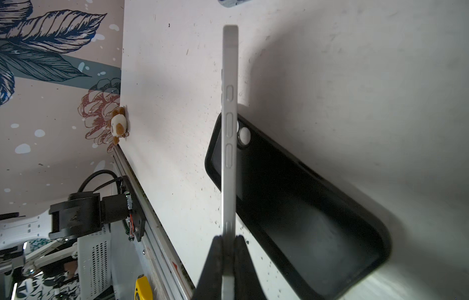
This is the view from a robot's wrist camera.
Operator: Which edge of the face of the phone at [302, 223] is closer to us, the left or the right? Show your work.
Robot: Normal (right, down, forward): (-0.71, 0.07, -0.70)
Result: Right
